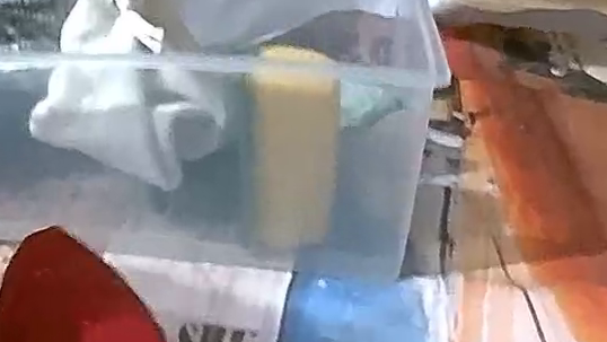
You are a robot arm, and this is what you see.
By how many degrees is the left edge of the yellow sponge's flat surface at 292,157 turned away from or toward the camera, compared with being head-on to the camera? 6° away from the camera.
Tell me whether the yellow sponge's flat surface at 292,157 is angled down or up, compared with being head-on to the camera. Down.
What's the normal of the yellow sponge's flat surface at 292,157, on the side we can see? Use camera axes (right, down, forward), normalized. [-0.08, 0.53, -0.84]
